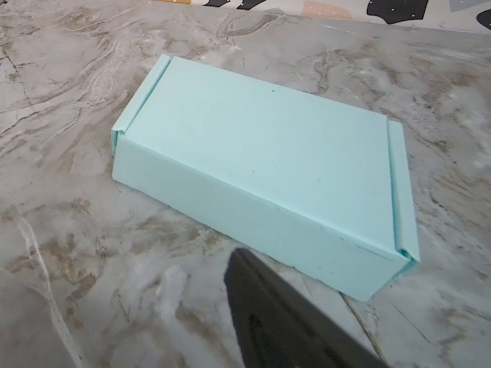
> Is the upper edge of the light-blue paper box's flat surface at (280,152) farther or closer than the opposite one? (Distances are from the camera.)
farther
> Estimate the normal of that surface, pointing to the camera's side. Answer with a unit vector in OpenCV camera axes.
x=0.28, y=-0.61, z=-0.74
